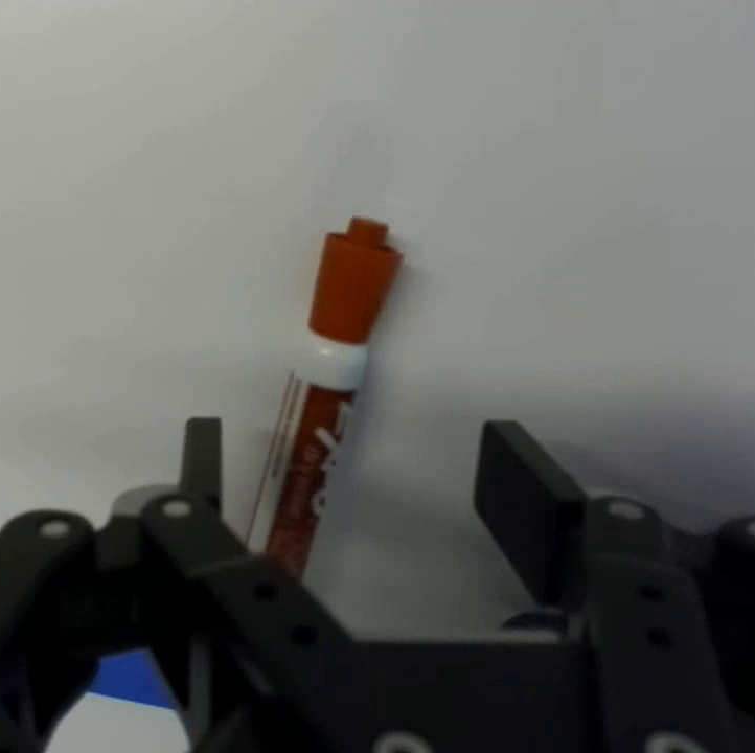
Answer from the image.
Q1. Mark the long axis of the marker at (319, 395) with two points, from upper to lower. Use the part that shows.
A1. (368, 219) and (272, 569)

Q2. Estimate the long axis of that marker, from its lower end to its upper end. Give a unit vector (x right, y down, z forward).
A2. [0.27, -0.92, -0.27]

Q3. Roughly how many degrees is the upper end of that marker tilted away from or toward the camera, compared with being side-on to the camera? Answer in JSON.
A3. {"direction": "toward", "degrees": 19}

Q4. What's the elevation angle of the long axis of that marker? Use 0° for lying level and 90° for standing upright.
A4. 0°.

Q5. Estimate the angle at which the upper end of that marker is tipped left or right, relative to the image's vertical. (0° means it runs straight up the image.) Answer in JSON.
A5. {"direction": "right", "degrees": 15}

